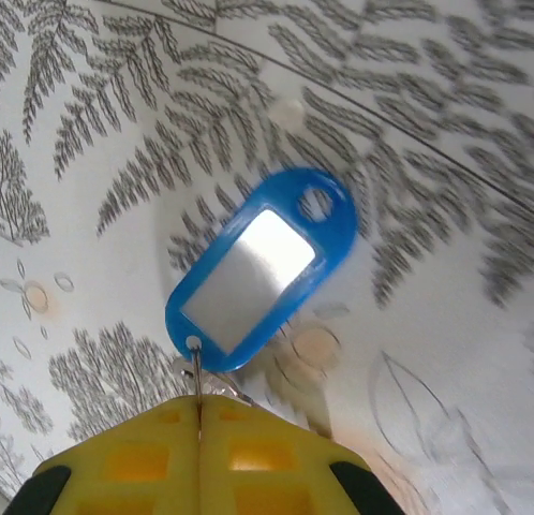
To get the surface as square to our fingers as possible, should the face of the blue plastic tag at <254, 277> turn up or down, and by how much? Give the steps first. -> Normal (right, down, forward): x=-0.26, y=0.26, z=-0.93
Fingers: x=-0.16, y=-0.42, z=0.89
Result: Turn it down by 9°.
